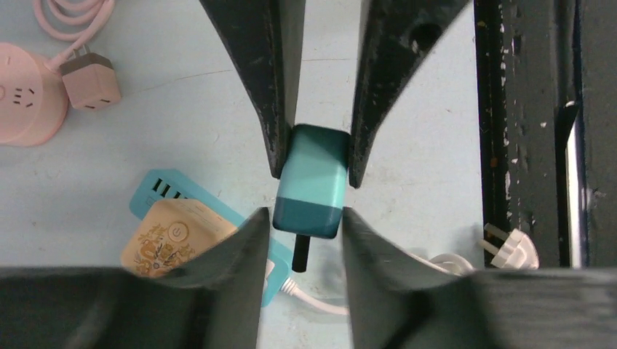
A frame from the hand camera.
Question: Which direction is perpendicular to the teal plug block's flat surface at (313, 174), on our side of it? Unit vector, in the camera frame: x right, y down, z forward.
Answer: (0.03, -0.18, -0.98)

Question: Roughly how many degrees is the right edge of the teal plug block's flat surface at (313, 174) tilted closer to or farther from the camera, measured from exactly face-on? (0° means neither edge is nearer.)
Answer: 2° farther from the camera

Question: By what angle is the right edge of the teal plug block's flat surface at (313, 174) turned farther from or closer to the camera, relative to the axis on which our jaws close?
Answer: 2° farther from the camera

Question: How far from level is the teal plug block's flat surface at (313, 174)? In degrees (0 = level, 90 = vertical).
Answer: 14°

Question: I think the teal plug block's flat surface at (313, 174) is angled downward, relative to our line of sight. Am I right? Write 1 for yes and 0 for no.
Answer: 0

